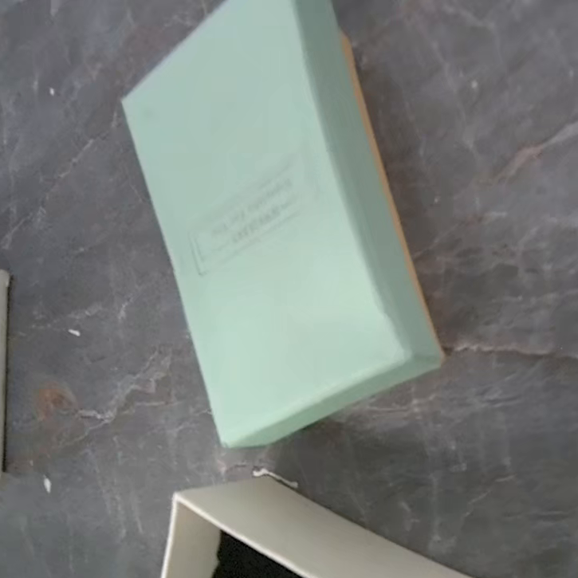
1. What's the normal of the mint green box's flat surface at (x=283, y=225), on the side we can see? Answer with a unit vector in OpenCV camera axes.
(-0.61, -0.16, -0.78)
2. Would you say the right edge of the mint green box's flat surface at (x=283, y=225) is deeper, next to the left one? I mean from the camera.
No
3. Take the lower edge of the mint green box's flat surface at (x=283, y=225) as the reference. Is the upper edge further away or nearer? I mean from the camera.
Further away
